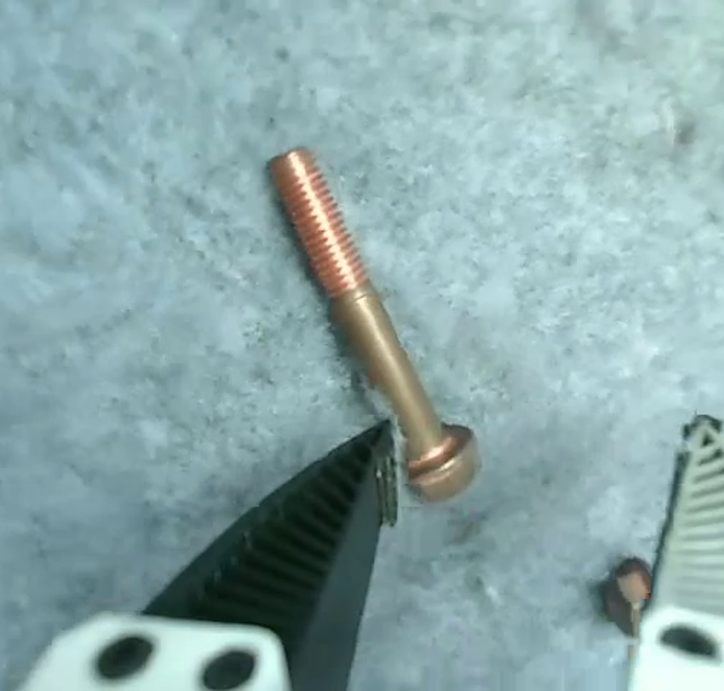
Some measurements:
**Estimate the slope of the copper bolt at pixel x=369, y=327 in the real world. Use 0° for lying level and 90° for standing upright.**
4°

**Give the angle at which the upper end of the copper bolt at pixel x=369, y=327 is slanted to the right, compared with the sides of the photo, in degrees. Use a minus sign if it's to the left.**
-27

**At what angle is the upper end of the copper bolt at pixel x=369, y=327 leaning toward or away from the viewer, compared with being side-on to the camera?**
12° toward

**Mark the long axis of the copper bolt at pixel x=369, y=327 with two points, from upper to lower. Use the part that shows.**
x=280, y=154 and x=455, y=494

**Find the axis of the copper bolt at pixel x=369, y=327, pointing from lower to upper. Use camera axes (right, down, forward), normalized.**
[-0.45, -0.87, -0.21]

